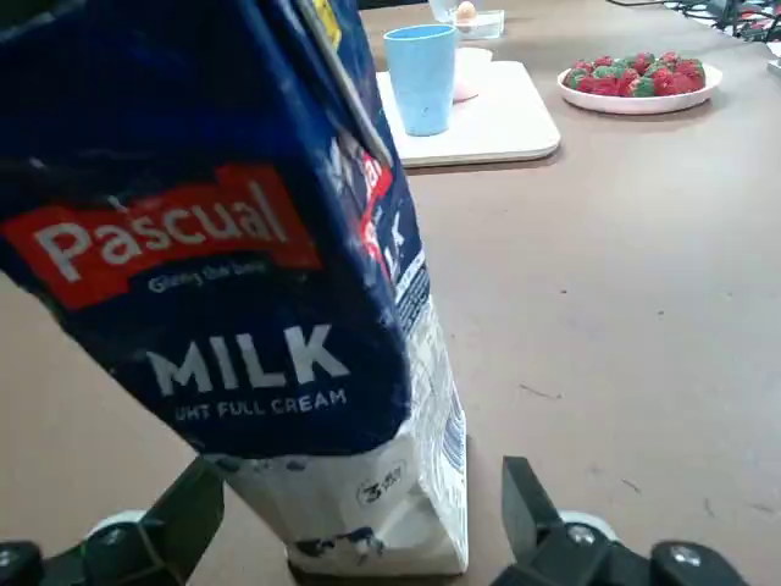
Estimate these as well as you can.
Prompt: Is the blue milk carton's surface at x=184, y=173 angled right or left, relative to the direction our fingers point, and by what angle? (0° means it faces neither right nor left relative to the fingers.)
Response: 2 degrees right

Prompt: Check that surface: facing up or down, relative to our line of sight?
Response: down

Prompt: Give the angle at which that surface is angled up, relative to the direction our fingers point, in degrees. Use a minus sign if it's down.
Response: -29

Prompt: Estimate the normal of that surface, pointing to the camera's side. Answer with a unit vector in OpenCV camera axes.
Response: x=0.03, y=0.58, z=-0.81

